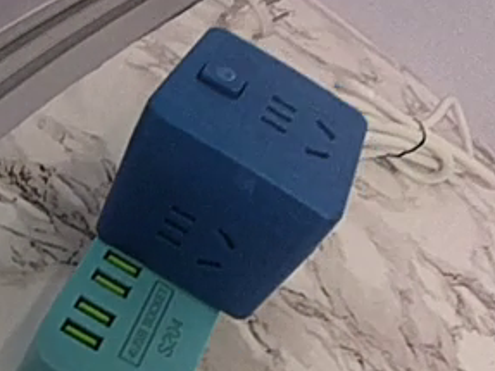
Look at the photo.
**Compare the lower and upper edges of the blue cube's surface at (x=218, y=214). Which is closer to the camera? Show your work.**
Normal (right, down, forward): [-0.28, 0.58, -0.77]
Result: The upper edge.

